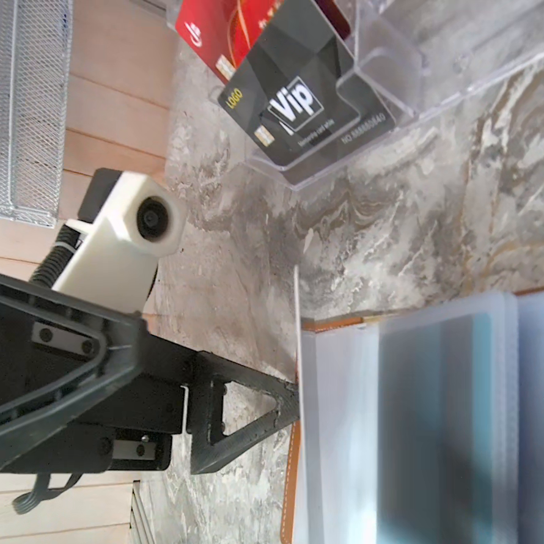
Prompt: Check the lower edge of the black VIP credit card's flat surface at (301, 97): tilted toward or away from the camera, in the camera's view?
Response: Away

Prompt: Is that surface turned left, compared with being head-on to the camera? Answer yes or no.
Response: Yes

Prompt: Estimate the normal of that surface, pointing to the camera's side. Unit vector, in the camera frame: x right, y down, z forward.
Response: (-0.55, 0.77, -0.32)

